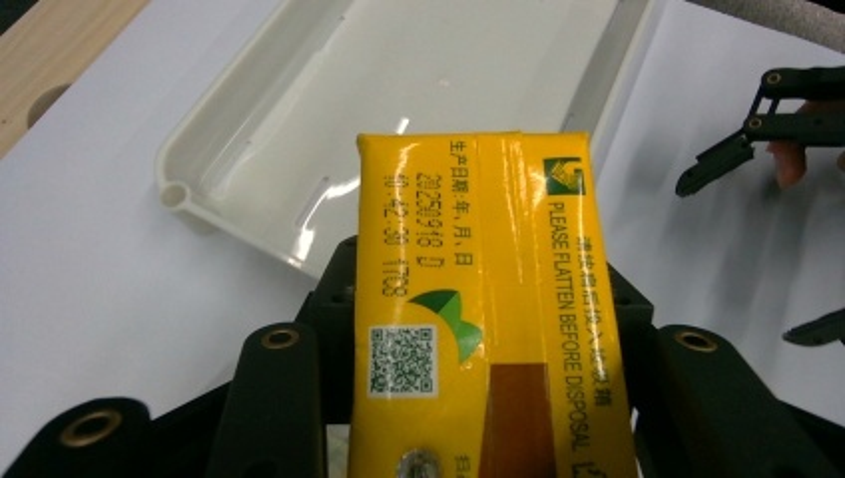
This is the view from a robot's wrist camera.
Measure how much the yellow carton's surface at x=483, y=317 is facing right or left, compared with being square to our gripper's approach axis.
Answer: 3° right
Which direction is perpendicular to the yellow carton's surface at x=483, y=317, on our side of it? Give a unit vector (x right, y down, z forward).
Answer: x=0.04, y=-0.27, z=-0.96
